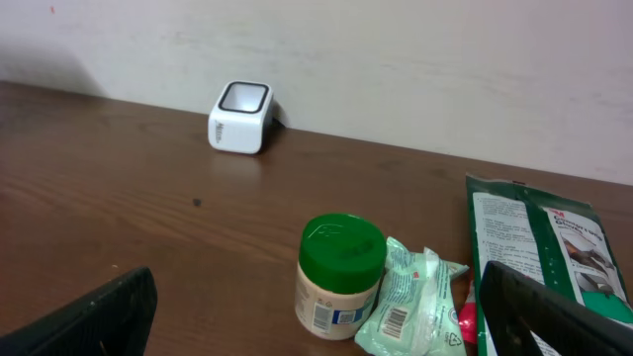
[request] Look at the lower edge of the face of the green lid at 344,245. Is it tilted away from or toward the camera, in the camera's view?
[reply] toward
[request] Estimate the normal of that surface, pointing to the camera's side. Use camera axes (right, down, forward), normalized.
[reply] [0.07, -0.84, -0.54]
